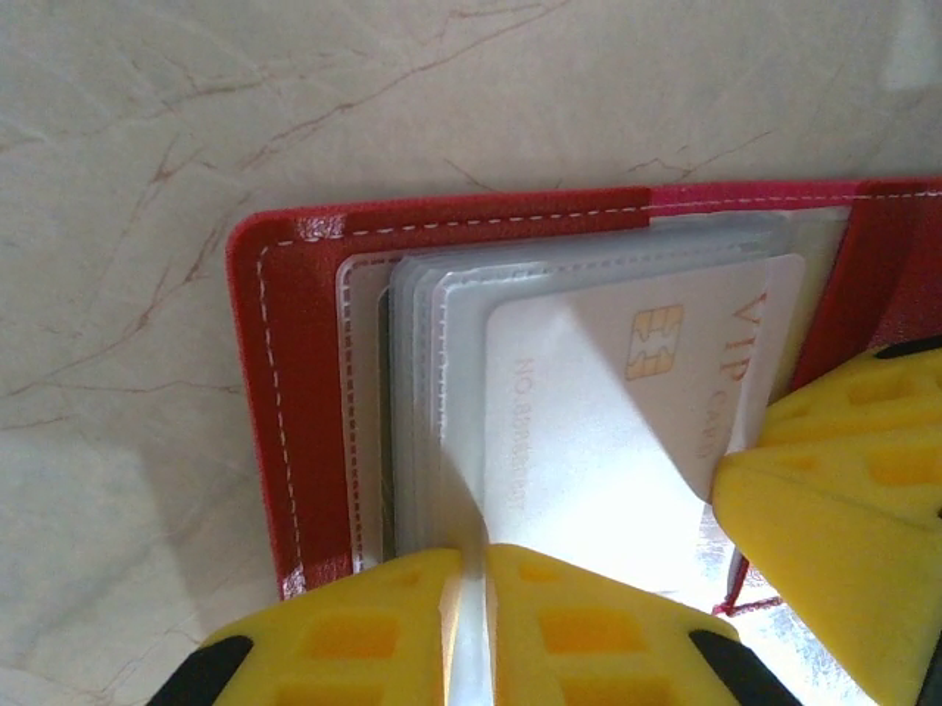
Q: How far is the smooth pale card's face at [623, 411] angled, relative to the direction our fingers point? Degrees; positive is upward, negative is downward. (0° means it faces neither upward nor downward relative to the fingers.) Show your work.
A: Normal (right, down, forward): x=0.37, y=0.41, z=-0.83
Fingers: x=-0.02, y=-0.44, z=0.90
Result: 0
